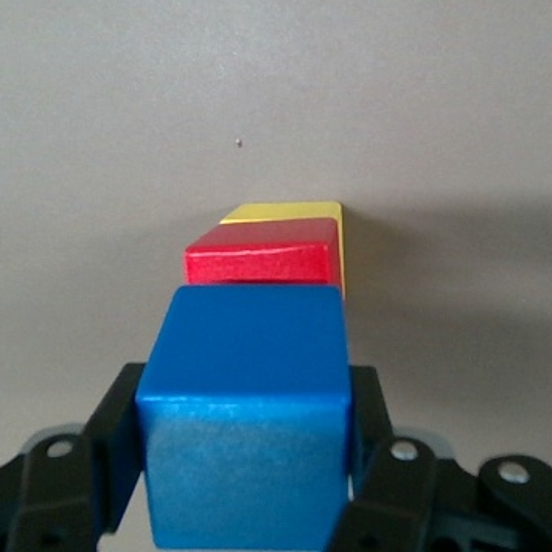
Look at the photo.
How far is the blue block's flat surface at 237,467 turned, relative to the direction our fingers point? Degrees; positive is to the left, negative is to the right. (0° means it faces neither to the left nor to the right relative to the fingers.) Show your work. Normal (right, down, forward): (-0.05, 0.34, -0.94)
Fingers: (0.02, -0.27, 0.96)
Result: 2
